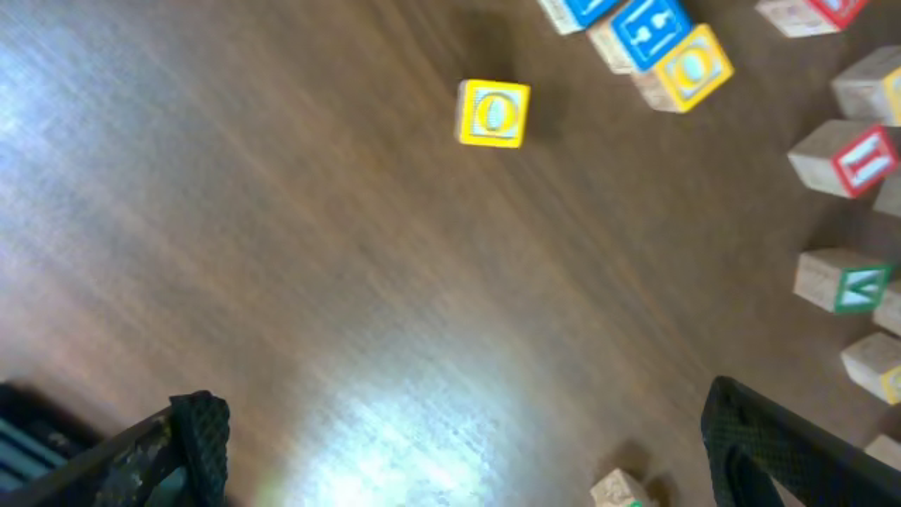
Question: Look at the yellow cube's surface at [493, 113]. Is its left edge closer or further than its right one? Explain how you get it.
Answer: Normal (right, down, forward): x=0.10, y=0.36, z=-0.93
Result: closer

